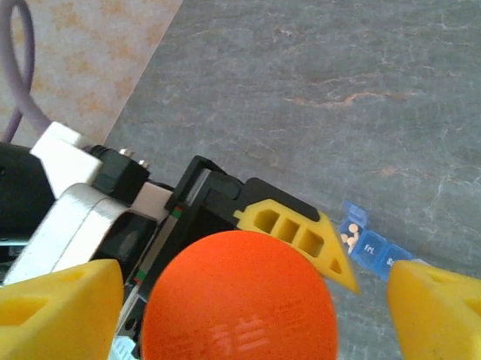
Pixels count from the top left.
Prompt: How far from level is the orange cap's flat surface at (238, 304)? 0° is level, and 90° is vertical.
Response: 27 deg

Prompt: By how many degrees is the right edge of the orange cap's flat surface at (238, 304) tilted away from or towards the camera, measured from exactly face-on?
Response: towards by 7 deg

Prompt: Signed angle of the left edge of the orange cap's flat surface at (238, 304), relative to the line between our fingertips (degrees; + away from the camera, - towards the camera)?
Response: 4

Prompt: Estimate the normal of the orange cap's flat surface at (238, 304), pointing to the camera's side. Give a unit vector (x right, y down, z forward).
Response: [-0.12, -0.32, -0.94]

